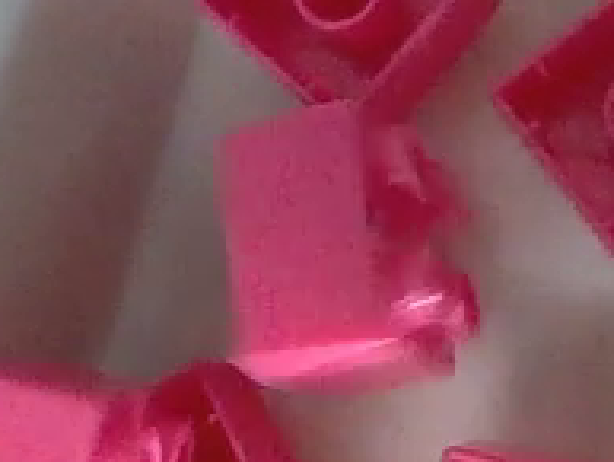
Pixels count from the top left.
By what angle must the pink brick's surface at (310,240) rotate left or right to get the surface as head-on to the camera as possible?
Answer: turn it 17 deg right
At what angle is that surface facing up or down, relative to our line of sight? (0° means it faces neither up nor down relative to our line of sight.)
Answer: 14 deg up
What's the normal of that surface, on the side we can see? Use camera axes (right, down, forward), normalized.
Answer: x=-0.28, y=-0.25, z=-0.93
